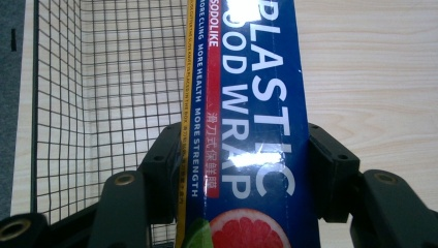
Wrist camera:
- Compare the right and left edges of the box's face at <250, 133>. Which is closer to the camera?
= left
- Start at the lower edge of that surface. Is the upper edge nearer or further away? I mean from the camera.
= further away
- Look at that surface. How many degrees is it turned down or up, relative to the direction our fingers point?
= up by 35°
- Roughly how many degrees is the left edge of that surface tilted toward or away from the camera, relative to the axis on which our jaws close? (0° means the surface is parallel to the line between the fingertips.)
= toward by 9°
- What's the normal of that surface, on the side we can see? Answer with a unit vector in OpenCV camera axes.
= (0.15, -0.30, -0.94)
